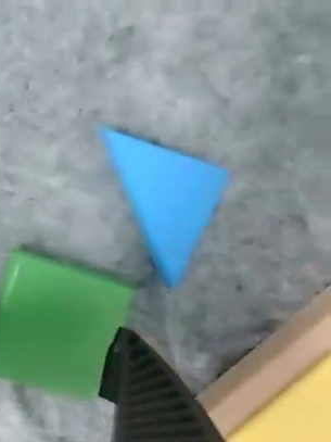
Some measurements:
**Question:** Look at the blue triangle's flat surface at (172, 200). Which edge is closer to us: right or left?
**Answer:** left

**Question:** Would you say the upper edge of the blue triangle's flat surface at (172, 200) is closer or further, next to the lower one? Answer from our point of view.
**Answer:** closer

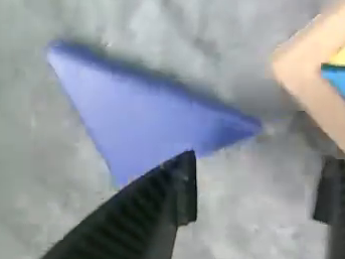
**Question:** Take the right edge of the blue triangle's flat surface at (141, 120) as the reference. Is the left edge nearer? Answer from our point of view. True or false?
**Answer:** false

